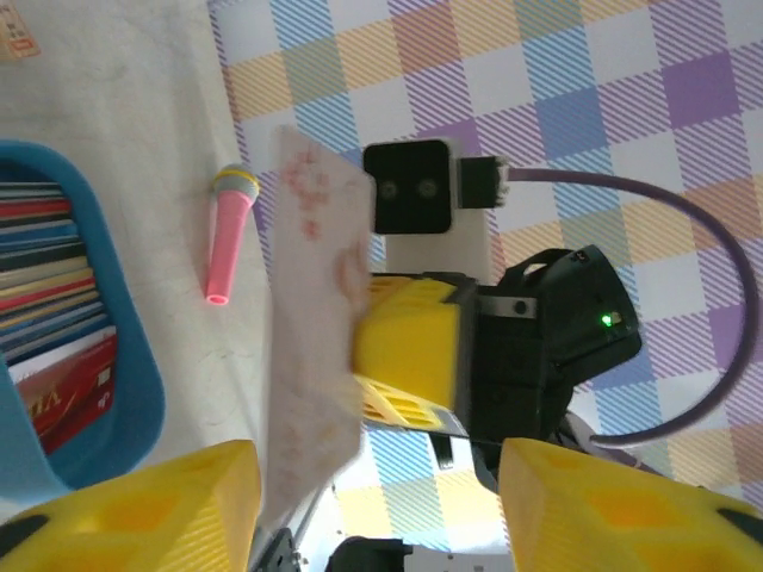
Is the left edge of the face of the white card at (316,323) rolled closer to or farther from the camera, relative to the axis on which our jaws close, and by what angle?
closer by 67 degrees
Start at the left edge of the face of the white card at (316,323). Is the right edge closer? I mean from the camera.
no
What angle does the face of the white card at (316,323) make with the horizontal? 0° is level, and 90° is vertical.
20 degrees
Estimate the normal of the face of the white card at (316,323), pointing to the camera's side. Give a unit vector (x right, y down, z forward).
(0.93, 0.03, -0.37)
